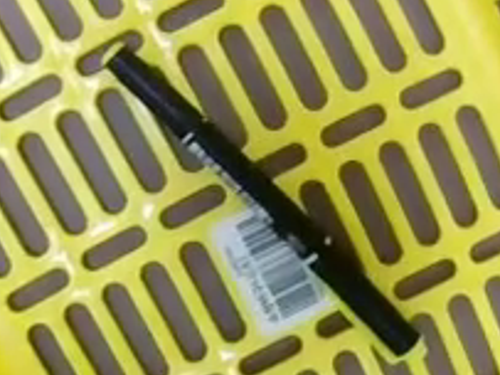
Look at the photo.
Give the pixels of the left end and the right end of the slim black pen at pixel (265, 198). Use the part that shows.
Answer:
(112, 54) and (412, 349)
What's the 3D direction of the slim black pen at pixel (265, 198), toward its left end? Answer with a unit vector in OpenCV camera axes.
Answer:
(-0.71, -0.70, -0.10)
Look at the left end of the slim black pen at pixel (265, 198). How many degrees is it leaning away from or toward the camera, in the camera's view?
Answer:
7 degrees toward
